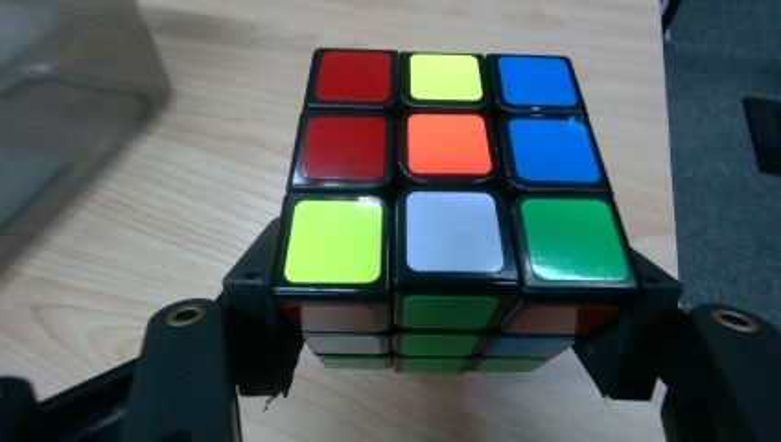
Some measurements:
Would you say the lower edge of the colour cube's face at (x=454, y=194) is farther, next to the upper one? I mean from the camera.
No.

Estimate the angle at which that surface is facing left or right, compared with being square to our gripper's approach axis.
0°.

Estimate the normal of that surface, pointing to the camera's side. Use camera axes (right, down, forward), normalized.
x=0.01, y=-0.43, z=-0.90

